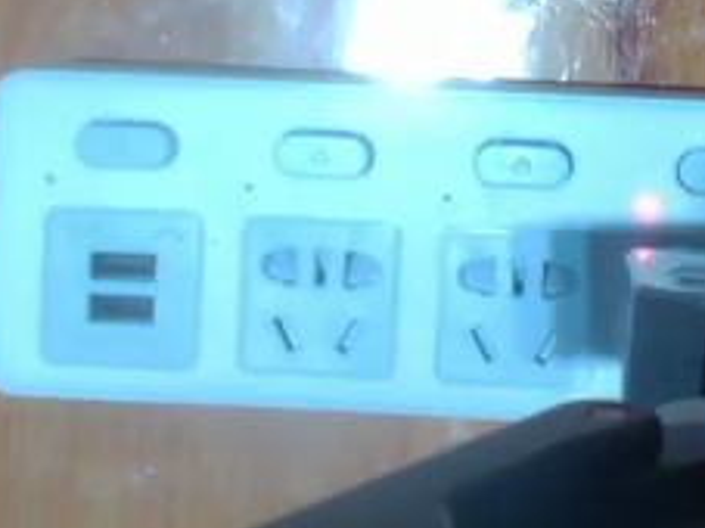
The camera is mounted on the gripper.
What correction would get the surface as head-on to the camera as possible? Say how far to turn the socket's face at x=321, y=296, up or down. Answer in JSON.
{"turn": "up", "degrees": 13}

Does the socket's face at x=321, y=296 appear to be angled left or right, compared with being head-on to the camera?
left

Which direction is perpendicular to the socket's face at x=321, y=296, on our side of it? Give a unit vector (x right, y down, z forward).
[-0.17, 0.19, -0.97]

